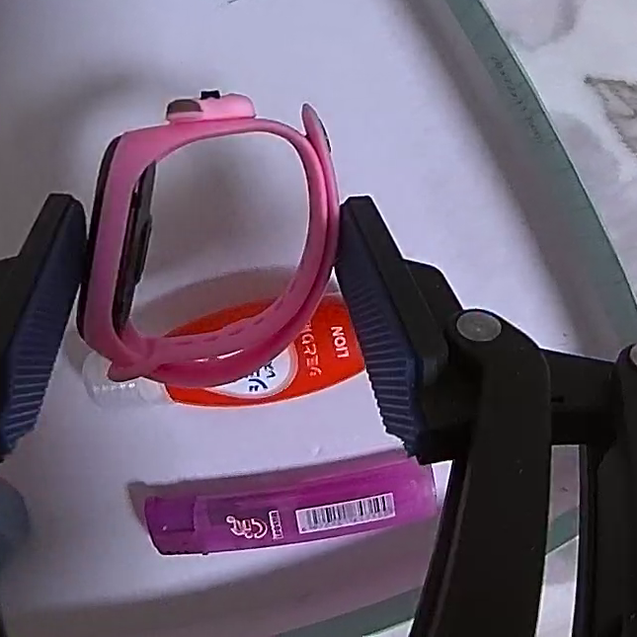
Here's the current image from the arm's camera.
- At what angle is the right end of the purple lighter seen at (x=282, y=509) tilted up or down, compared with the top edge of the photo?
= 9 degrees up
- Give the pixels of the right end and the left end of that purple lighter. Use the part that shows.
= (x=432, y=476) and (x=129, y=523)
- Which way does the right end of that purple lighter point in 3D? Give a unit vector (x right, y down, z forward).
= (0.98, -0.21, -0.01)
